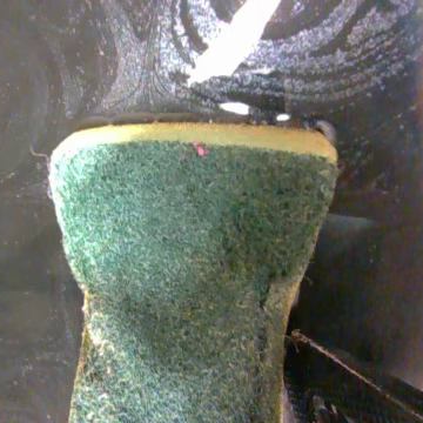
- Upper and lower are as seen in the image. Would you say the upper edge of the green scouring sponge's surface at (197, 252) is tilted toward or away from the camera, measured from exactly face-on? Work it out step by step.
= Normal (right, down, forward): (0.06, 0.22, -0.97)
Result: toward the camera
